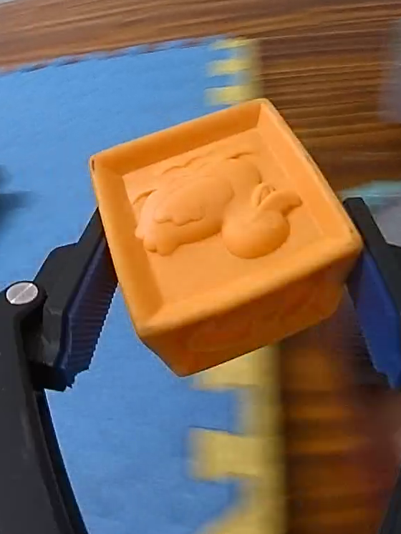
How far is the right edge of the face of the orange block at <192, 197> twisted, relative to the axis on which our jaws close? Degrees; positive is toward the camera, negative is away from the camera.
5
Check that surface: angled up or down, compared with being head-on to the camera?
Up.
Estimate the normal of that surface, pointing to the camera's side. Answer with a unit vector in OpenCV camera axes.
(-0.13, -0.45, -0.88)
